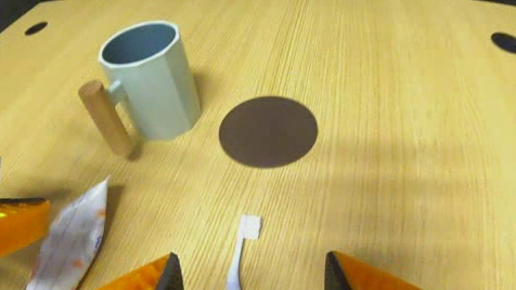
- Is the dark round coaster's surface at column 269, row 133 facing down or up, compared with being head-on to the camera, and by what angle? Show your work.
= Normal (right, down, forward): (-0.10, -0.60, -0.79)
Result: 39° up.
